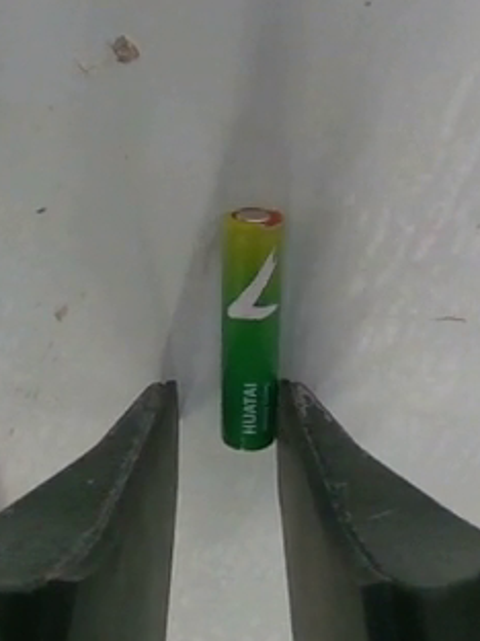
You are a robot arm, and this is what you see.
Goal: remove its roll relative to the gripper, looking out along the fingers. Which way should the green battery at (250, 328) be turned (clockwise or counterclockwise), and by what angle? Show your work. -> Ends: upper (252, 208); lower (248, 449)
Axis, lower to upper (right, down, forward): [0.01, -0.92, -0.38]
Fingers: [-0.01, -0.78, 0.62]
Result: turn it 1 degree counterclockwise
